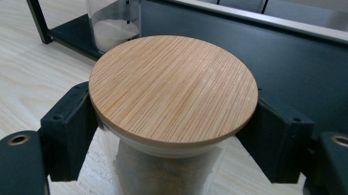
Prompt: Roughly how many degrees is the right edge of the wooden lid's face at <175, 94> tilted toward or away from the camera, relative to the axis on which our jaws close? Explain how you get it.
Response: Normal (right, down, forward): (0.10, -0.70, -0.71)
Line between the fingertips: (0.99, 0.00, 0.14)
Result: 0 degrees

